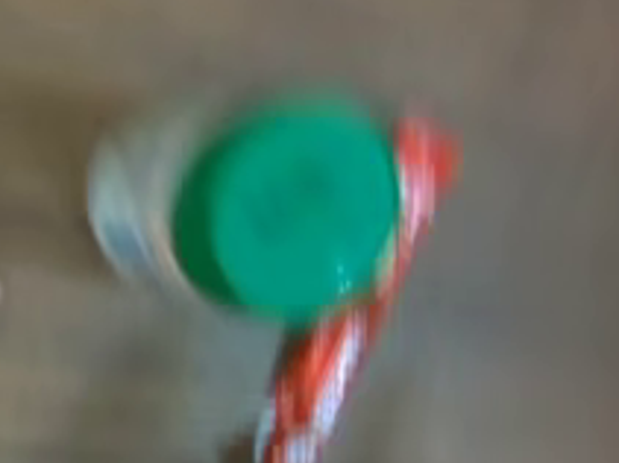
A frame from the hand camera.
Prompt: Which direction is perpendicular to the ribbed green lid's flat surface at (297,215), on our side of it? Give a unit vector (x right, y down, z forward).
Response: x=0.62, y=0.07, z=-0.78

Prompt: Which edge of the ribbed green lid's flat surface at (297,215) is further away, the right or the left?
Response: The right edge

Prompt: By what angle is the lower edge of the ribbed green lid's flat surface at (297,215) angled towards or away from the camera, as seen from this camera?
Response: Away from the camera by 4 degrees

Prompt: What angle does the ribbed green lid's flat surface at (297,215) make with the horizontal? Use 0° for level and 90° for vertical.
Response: 1 degree

